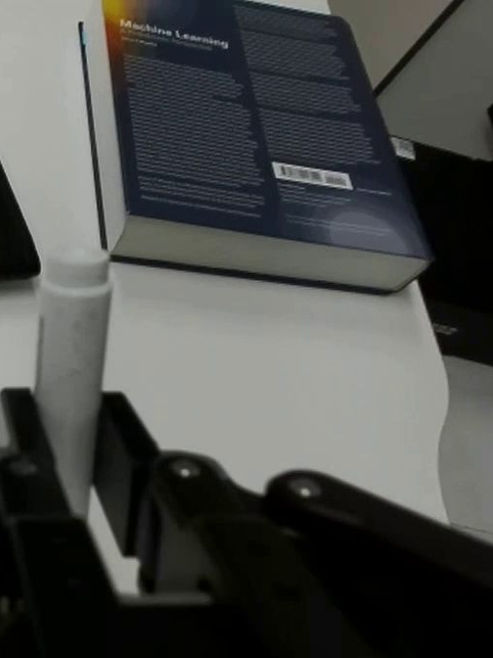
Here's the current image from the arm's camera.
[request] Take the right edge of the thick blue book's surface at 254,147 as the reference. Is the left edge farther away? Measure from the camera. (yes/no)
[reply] No
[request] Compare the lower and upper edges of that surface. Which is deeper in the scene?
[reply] Upper
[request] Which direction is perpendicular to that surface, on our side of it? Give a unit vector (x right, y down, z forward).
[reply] x=0.50, y=-0.50, z=-0.71
